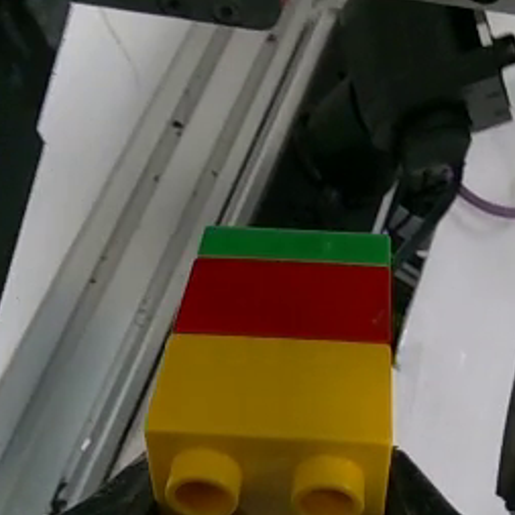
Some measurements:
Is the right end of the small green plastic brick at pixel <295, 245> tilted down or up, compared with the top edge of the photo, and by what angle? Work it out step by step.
Ends: right <390, 251>; left <200, 240>
Result: down by 3°
